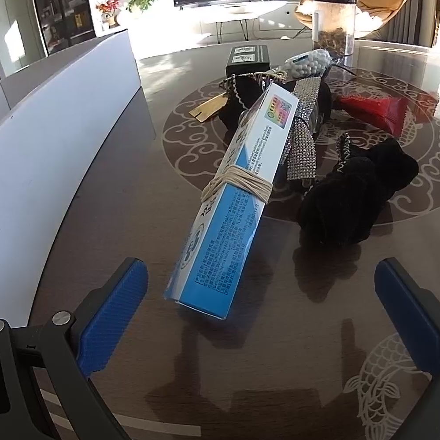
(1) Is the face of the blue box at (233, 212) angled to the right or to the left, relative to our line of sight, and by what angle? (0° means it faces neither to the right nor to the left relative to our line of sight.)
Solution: 21 deg right
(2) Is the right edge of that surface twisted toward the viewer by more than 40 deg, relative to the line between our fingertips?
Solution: no
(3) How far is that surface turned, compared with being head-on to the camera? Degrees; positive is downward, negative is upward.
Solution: -17
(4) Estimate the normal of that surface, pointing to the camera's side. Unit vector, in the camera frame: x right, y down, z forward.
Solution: (0.30, -0.26, -0.92)
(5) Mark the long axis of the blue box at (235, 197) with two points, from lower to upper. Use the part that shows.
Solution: (190, 309) and (282, 85)
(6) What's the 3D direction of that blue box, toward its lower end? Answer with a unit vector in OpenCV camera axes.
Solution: (-0.36, 0.87, -0.35)
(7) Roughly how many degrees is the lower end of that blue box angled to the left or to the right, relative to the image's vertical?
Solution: 22 deg left
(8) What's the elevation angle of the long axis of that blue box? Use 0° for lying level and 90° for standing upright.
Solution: 13 deg
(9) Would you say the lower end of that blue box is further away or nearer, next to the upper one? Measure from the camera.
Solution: nearer
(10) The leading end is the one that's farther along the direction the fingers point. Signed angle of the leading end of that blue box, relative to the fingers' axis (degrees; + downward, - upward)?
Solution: -43
